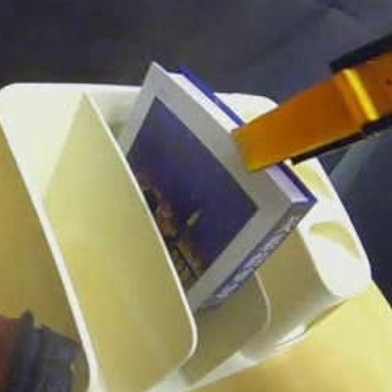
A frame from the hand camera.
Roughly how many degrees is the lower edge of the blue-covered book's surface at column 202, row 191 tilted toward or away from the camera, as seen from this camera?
away from the camera by 4 degrees

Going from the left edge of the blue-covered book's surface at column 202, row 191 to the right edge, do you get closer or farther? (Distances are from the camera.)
closer

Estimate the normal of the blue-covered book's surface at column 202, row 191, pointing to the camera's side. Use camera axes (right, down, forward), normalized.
(-0.70, 0.05, -0.72)

